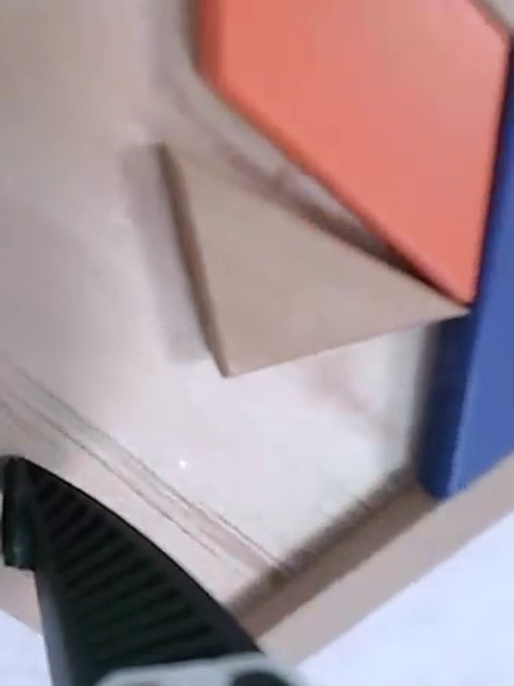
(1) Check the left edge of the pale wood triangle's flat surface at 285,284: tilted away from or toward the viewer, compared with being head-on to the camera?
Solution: Toward the viewer
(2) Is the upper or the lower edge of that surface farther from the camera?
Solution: The lower edge
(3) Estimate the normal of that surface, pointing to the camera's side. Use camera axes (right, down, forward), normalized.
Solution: x=0.24, y=0.32, z=-0.92
